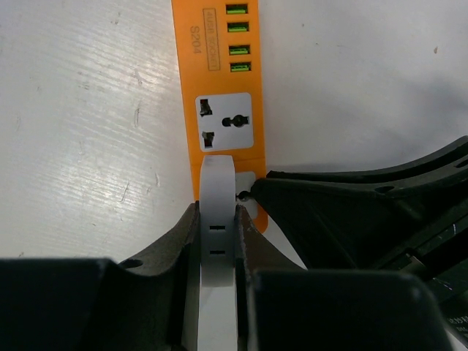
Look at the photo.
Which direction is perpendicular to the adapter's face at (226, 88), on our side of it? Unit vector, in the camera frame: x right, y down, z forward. x=0.14, y=0.26, z=-0.96
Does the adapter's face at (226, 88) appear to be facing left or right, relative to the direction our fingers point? Right
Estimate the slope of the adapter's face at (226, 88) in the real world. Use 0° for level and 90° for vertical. 0 degrees
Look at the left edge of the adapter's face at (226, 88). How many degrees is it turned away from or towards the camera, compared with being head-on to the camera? 7 degrees towards
